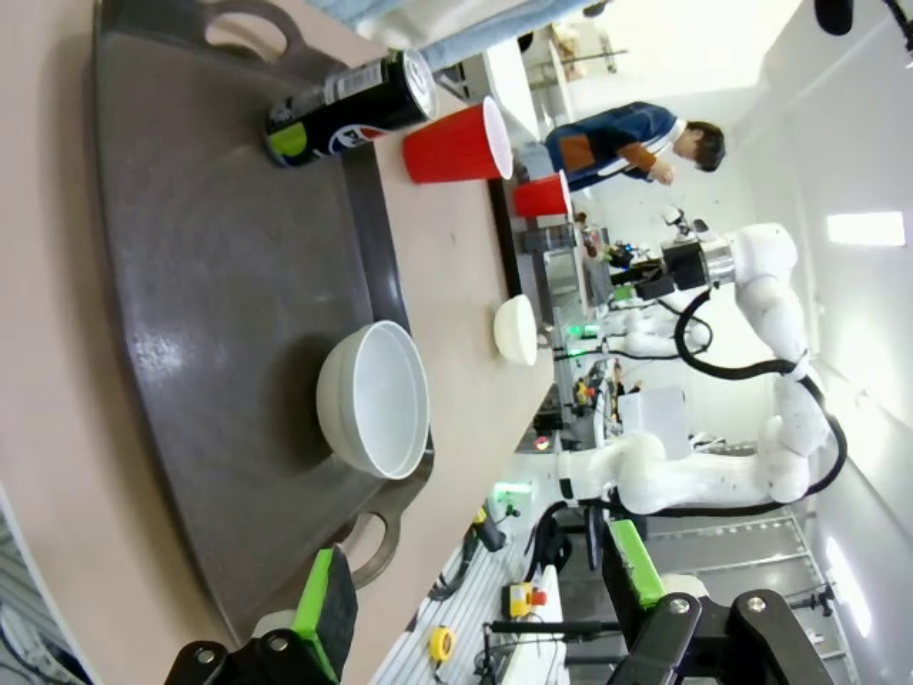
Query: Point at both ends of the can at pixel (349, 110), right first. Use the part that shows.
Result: (434, 81) and (266, 144)
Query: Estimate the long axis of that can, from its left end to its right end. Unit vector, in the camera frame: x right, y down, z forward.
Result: (0.94, -0.17, -0.30)
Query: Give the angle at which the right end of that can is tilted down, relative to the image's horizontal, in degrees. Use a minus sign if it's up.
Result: -21
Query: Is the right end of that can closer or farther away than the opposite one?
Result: closer
